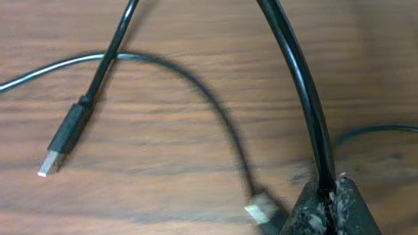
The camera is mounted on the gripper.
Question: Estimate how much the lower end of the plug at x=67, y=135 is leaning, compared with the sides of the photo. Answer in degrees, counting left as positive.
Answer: 28

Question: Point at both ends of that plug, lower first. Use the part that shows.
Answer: x=45, y=176 and x=87, y=97

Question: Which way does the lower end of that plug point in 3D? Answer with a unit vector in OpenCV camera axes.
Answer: [-0.38, 0.92, -0.05]

